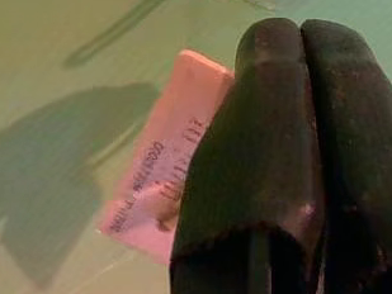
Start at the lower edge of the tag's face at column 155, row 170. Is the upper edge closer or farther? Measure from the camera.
closer
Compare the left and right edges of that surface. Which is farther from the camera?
left
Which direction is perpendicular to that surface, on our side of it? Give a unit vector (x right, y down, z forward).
(-0.54, 0.33, -0.77)
